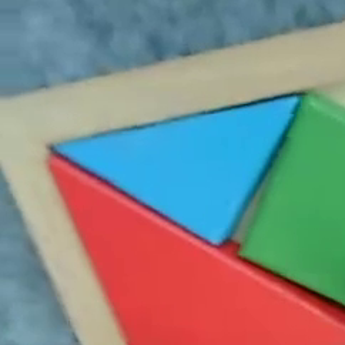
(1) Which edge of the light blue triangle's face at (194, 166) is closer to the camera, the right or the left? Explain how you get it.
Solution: Normal (right, down, forward): [-0.37, 0.16, -0.91]
Result: the right edge
